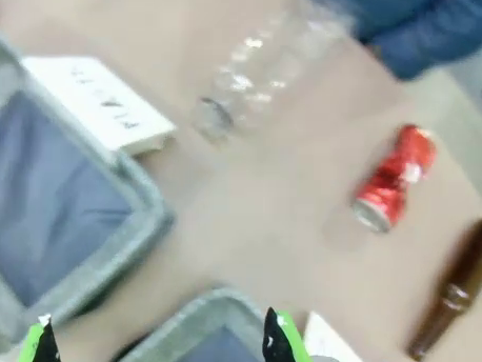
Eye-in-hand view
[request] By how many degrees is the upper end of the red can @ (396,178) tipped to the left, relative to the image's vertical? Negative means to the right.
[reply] -33
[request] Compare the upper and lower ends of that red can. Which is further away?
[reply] the upper end
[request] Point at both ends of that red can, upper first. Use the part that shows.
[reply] (425,131) and (364,225)
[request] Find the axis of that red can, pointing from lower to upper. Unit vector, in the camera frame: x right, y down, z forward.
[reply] x=0.64, y=-0.71, z=0.28
